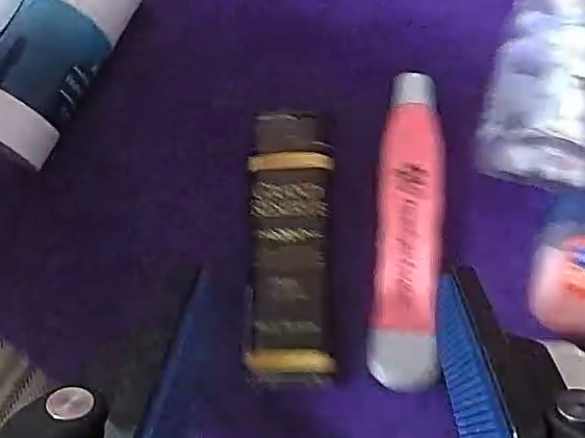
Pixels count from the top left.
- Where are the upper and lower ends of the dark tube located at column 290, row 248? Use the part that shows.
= column 289, row 112 and column 291, row 383
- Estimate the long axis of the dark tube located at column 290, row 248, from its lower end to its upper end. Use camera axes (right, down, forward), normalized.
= (-0.01, -0.95, 0.30)
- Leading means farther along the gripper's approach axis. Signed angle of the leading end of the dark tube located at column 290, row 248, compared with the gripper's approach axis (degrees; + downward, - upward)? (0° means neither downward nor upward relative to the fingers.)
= -49
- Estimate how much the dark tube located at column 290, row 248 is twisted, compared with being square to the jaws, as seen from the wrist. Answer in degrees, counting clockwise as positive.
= -2
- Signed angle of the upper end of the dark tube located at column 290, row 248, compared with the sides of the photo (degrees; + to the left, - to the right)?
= 0
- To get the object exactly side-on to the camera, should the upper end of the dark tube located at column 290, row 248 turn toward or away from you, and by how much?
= Turn it toward me by 16 degrees
